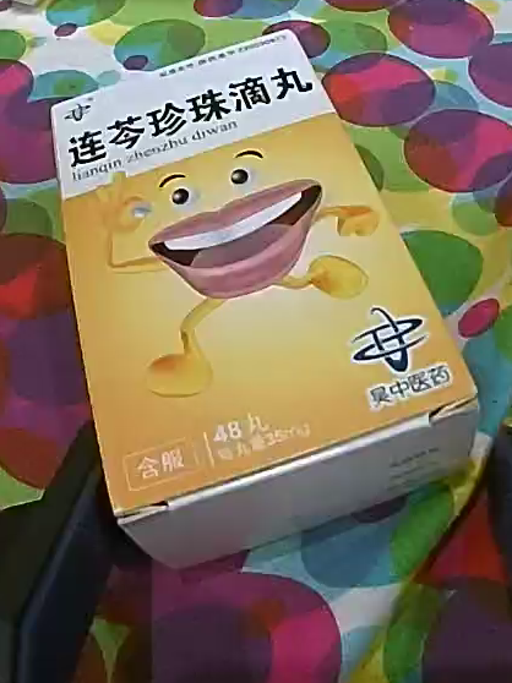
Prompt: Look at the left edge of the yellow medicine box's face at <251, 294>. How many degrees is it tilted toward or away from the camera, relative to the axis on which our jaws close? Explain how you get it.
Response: Normal (right, down, forward): (-0.15, -0.50, -0.86)
Line between the fingertips: (1.00, 0.01, -0.07)
Result: 6° away

